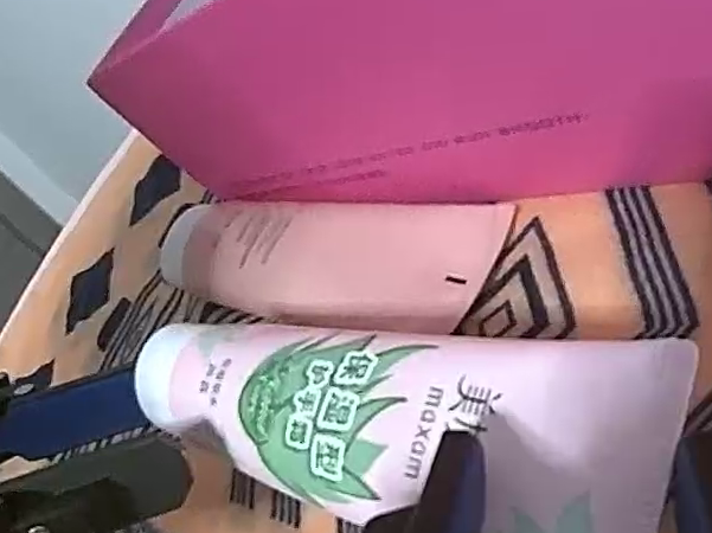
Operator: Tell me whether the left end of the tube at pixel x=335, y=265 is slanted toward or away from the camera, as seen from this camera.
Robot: Away from the camera.
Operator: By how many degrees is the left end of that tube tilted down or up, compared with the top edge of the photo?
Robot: 2 deg up.
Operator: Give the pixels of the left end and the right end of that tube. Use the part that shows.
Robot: x=160, y=259 and x=512, y=270
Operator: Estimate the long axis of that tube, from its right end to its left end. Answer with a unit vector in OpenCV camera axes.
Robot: (-0.77, -0.03, 0.63)
